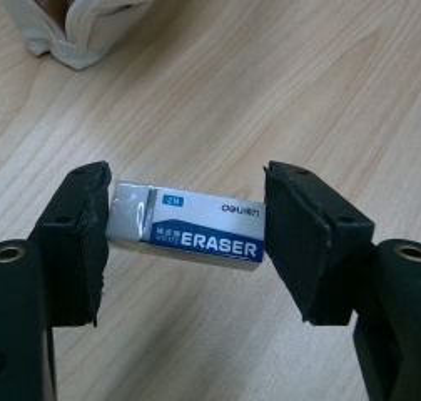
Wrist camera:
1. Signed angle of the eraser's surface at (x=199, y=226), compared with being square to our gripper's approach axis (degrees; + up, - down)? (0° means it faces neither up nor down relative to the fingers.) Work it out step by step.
Normal (right, down, forward): [0.17, -0.36, -0.92]
Fingers: [-0.13, -0.30, 0.95]
Result: 39
